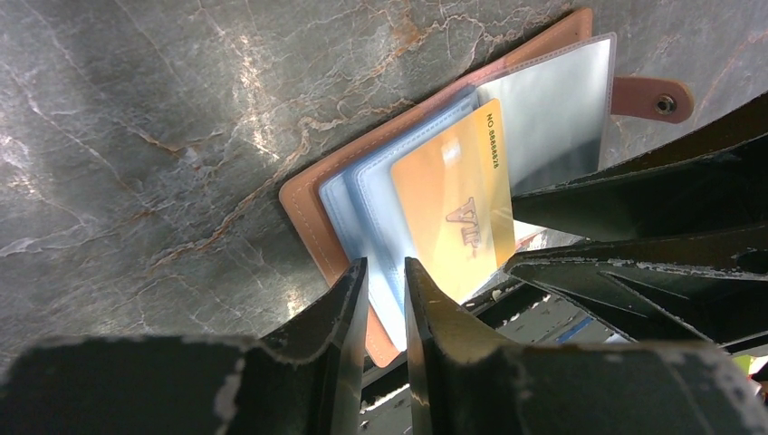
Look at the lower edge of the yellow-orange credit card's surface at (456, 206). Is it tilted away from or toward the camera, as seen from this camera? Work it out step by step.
Normal (right, down, forward): [0.55, 0.36, -0.75]
Result: Away.
